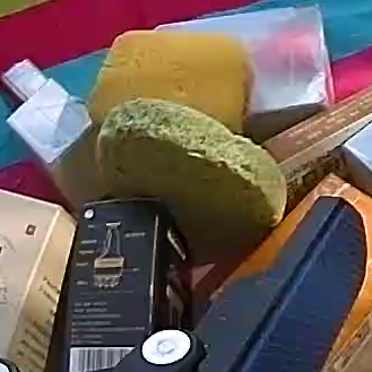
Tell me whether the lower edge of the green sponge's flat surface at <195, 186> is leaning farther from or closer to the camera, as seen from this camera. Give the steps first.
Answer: Normal (right, down, forward): [-0.36, 0.79, -0.51]
Result: farther
